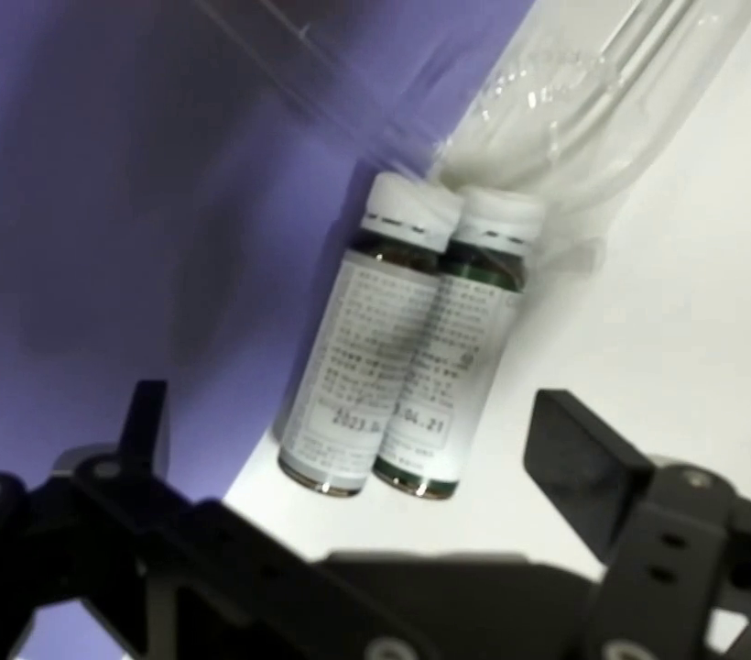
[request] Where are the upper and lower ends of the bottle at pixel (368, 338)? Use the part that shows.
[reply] (424, 181) and (314, 489)
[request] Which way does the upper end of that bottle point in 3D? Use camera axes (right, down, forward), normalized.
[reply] x=0.33, y=-0.94, z=-0.08
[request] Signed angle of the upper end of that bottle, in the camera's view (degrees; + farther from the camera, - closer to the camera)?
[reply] -6
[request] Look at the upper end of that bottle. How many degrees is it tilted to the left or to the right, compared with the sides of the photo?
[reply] 20 deg to the right.
